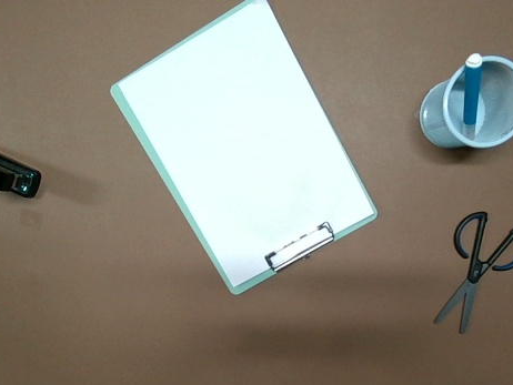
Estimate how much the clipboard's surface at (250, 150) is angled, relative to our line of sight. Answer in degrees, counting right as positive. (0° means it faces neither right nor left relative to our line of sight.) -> -7
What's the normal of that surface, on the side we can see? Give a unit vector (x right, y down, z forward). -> [-0.11, 0.01, -0.99]
